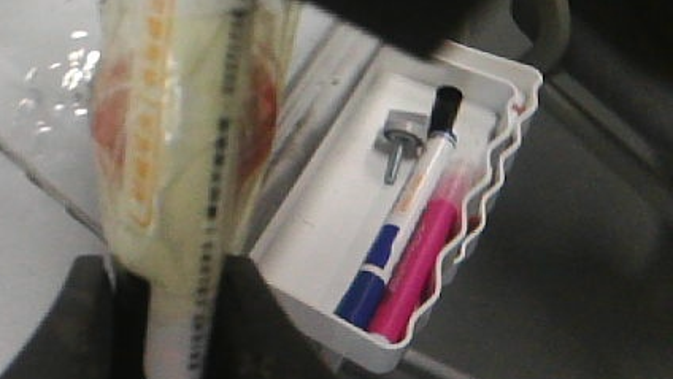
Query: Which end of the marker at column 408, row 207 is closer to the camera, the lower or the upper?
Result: Lower
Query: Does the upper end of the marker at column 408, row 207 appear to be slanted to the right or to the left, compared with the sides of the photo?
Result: Right
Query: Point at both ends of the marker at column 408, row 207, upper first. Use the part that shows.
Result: column 464, row 91 and column 352, row 323
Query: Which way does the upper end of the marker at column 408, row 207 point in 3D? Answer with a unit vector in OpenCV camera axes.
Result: x=0.40, y=-0.71, z=0.57
